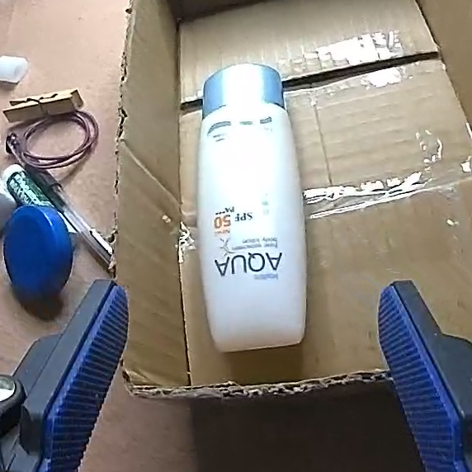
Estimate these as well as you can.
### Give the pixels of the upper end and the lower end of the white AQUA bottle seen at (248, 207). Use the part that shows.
(241, 64) and (256, 349)

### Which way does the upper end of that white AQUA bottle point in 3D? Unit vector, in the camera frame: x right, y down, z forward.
(-0.03, -0.91, 0.42)

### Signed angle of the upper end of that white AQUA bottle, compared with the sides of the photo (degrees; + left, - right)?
3

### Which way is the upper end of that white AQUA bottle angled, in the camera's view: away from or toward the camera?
away from the camera

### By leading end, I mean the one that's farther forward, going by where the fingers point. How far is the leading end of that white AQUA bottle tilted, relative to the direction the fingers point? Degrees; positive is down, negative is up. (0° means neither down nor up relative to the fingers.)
-42

